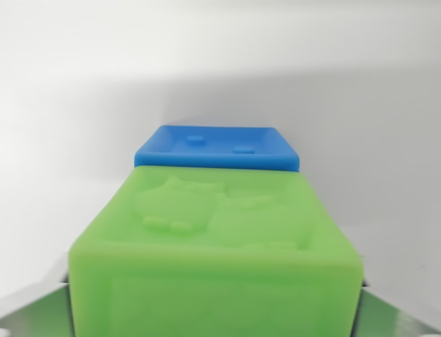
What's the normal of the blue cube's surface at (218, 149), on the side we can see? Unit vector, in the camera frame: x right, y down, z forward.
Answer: x=0.02, y=-0.95, z=-0.30
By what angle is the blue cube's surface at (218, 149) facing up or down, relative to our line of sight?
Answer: Up by 76°
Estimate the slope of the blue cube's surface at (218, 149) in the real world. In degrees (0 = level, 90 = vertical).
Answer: 89°
